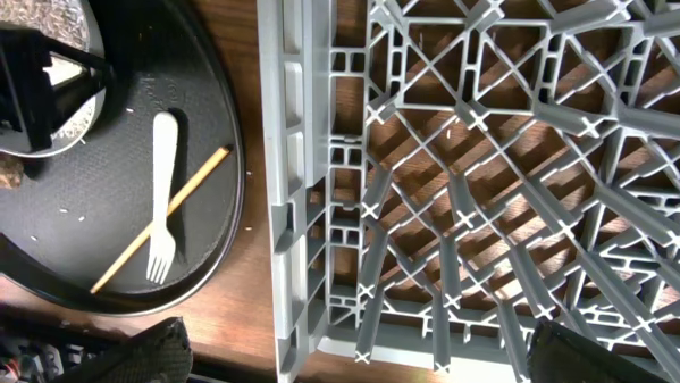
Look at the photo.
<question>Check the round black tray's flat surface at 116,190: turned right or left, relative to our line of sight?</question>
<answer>Left</answer>
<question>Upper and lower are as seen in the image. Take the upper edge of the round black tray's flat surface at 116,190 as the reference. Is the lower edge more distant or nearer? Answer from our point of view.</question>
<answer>More distant</answer>
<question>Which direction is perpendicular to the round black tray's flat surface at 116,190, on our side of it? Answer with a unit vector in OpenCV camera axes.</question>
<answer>[-0.24, 0.29, -0.93]</answer>
